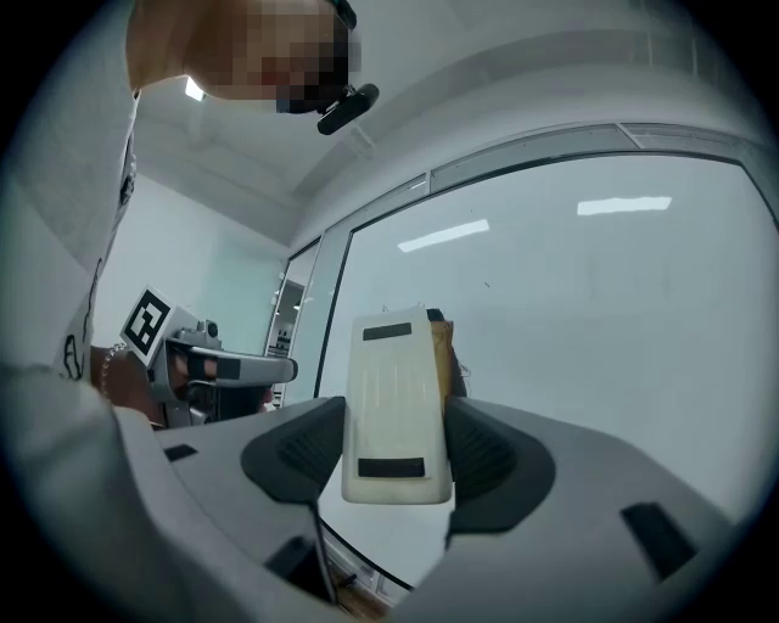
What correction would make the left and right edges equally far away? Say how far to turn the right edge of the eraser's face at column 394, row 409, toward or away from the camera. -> Turn it away from the camera by 10°
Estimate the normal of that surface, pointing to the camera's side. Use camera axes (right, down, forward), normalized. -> (-0.20, -0.50, -0.84)
